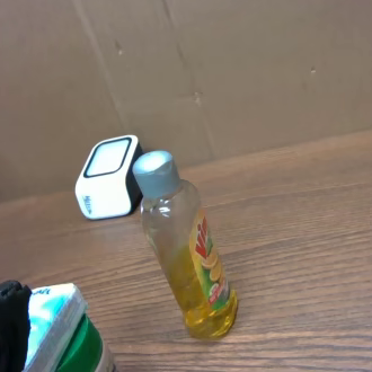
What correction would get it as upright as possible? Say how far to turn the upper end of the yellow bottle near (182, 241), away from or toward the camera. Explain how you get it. Ends: upper (146, 153); lower (221, 336)
Axis, lower to upper (right, down, forward): (-0.34, -0.88, -0.35)
Up: (-0.31, -0.85, -0.43)
Result: turn it 5° toward the camera
